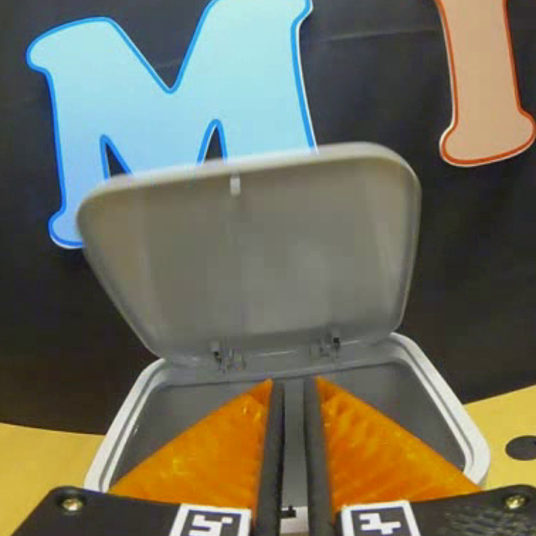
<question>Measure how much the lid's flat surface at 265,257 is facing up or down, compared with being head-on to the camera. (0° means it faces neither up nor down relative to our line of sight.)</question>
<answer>down by 42°</answer>
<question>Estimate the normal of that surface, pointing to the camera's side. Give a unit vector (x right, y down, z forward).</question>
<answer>x=0.07, y=0.69, z=-0.72</answer>
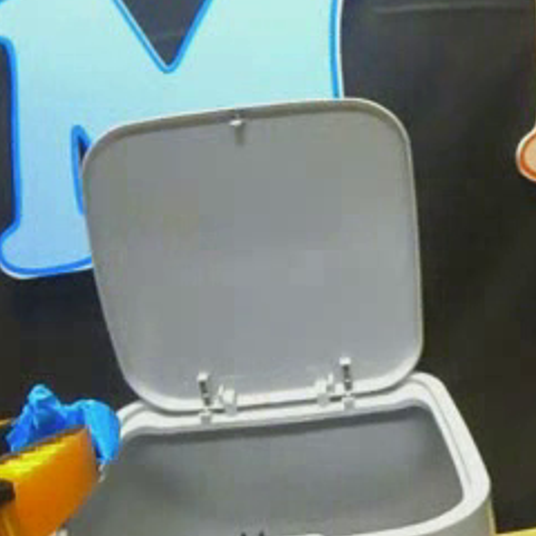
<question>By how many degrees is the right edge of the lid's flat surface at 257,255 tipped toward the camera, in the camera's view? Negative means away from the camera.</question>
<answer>6</answer>
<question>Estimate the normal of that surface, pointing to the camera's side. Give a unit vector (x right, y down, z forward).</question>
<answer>x=-0.09, y=0.23, z=-0.97</answer>
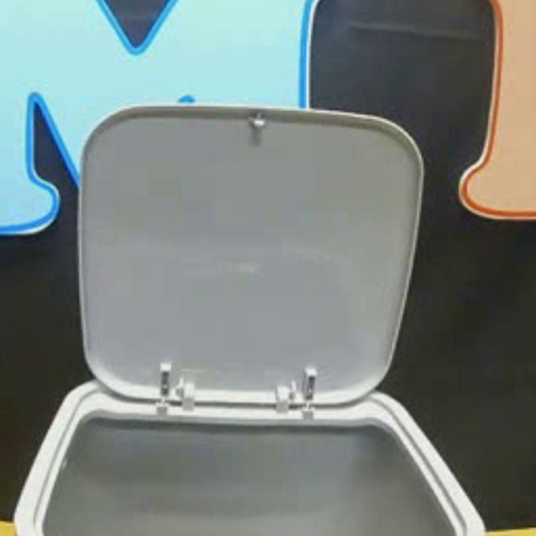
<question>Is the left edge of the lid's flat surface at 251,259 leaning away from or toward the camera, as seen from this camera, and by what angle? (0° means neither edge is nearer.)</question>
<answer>toward by 3°</answer>
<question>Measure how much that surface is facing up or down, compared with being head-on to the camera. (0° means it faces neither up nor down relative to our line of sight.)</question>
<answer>down by 15°</answer>
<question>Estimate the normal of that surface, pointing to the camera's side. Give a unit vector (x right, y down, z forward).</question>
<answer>x=0.08, y=0.27, z=-0.96</answer>
